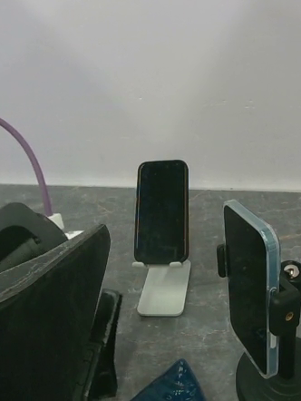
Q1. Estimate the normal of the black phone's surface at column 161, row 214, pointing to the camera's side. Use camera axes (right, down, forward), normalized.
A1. [-0.29, -0.25, -0.93]

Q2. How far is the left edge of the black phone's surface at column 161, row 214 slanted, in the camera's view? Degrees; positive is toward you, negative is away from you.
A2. -15

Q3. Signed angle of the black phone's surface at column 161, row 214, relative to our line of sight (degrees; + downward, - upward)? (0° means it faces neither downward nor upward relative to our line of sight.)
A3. -13

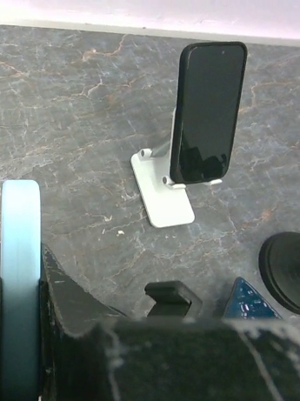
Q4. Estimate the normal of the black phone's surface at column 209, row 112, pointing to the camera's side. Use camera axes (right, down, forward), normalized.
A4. [0.50, 0.34, -0.79]

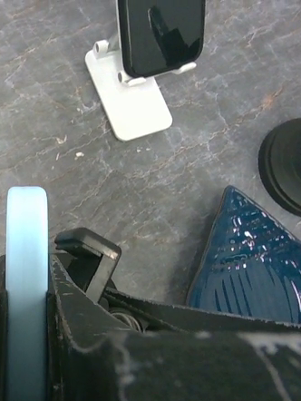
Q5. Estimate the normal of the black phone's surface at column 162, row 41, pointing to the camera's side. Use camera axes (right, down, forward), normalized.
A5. [0.49, 0.44, -0.75]

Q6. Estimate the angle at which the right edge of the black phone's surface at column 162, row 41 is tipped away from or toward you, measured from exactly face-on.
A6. 31 degrees away

